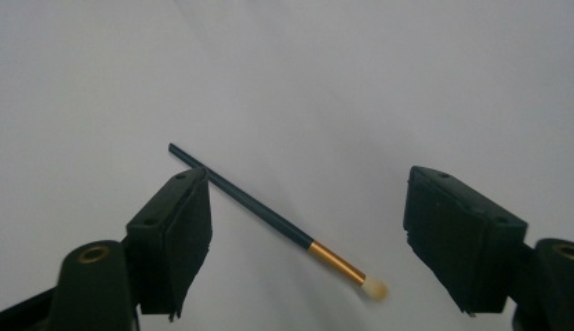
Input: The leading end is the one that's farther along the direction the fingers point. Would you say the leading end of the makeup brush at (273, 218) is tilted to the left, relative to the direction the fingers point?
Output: yes
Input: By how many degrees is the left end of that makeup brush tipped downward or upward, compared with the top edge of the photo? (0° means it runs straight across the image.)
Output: 35 degrees up
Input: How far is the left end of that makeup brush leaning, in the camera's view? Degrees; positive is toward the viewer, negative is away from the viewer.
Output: -10
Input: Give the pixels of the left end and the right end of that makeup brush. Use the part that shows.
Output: (169, 145) and (385, 296)
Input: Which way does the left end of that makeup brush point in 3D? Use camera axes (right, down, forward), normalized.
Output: (-0.82, -0.53, 0.21)
